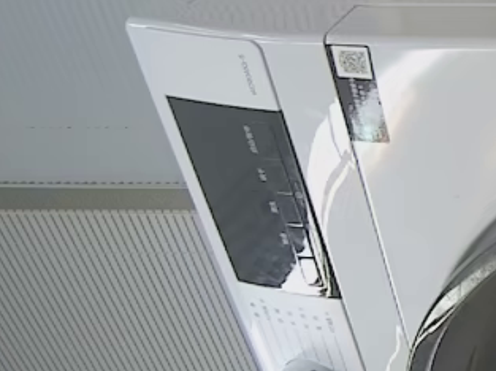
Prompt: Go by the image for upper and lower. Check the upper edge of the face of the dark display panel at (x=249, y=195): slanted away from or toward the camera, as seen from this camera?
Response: Toward

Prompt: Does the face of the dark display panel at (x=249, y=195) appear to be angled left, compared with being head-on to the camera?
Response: Yes

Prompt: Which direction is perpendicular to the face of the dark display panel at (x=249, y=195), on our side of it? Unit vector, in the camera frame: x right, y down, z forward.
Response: [-0.51, 0.57, -0.64]

